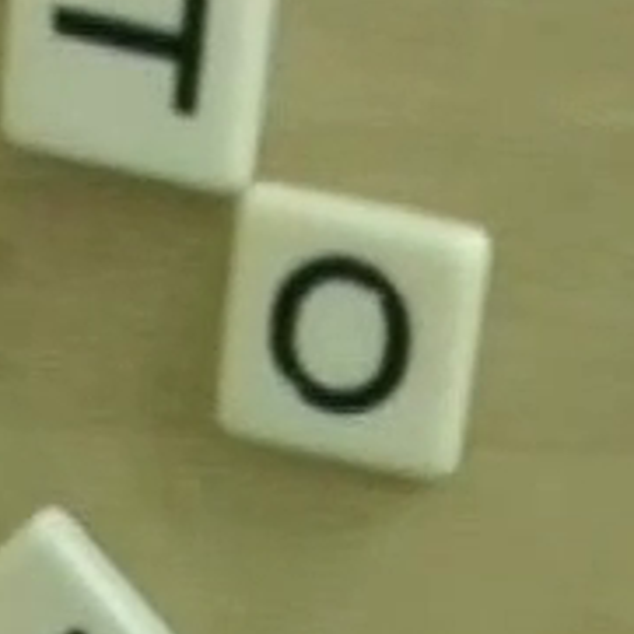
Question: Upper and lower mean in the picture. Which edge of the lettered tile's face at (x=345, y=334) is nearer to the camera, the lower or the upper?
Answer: upper

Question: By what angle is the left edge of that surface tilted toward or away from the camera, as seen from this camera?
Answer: 15 deg away

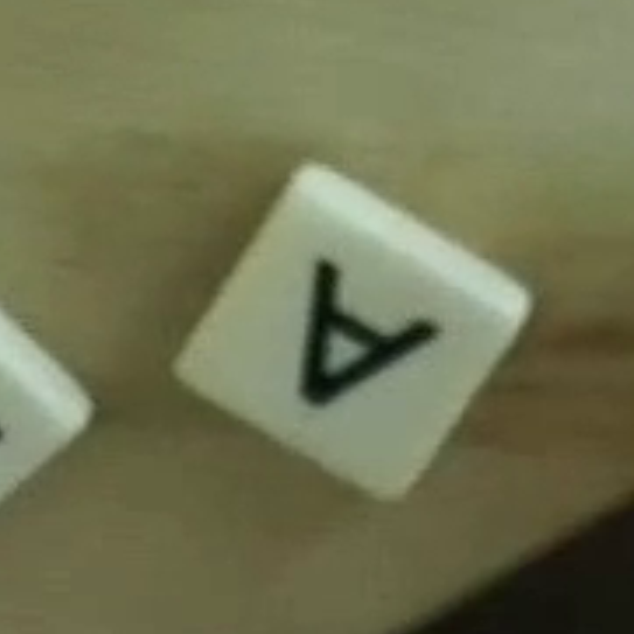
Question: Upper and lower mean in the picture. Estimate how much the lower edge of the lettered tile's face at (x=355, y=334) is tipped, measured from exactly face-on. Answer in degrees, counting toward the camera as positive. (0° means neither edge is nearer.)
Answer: -27

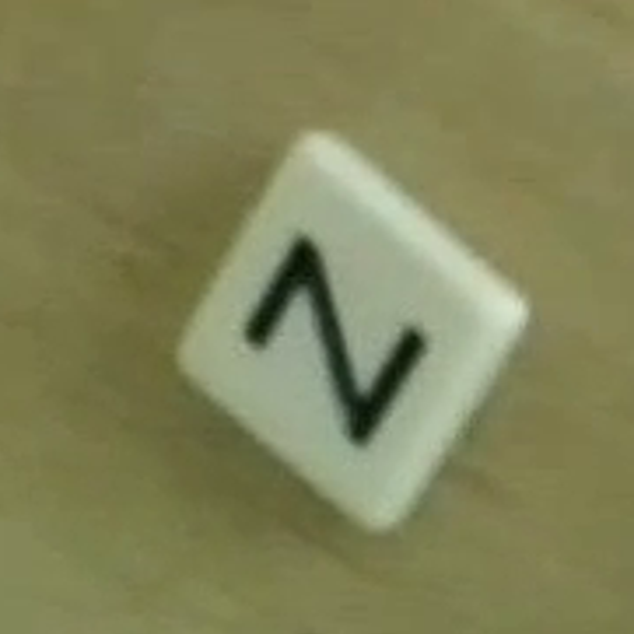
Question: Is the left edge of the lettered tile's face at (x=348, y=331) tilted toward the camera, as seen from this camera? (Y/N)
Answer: N

